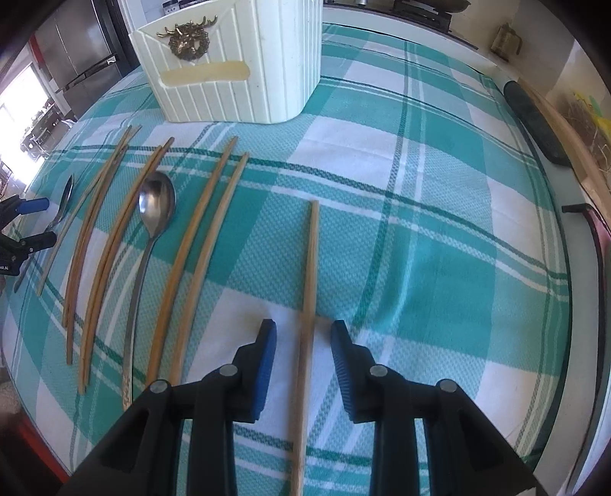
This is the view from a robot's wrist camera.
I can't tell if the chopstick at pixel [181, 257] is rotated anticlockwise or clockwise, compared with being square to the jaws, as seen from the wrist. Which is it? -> clockwise
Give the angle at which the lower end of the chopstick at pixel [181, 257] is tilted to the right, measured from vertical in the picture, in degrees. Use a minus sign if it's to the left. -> -19
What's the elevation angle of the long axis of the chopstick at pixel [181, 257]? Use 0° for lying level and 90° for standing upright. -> 0 degrees
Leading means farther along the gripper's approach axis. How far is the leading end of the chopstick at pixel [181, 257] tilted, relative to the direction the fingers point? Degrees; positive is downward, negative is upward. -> -56
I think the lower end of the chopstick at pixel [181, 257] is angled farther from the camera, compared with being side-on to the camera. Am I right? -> nope
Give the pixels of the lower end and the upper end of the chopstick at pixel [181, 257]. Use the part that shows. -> [151, 385] and [236, 136]
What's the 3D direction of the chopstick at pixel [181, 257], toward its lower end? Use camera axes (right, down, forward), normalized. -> [-0.19, 0.90, -0.39]
